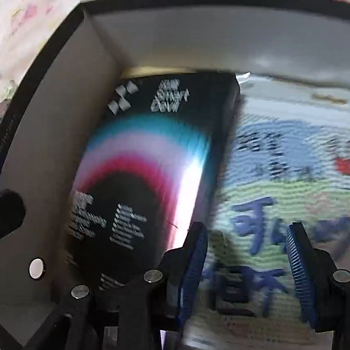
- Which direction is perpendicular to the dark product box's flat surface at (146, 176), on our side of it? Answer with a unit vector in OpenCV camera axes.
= (-0.37, -0.30, -0.88)
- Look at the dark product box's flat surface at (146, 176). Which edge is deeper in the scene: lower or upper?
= Upper
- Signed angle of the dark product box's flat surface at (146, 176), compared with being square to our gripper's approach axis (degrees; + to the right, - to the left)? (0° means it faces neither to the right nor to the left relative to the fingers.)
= -8
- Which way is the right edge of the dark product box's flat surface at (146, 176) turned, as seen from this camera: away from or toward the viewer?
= Toward
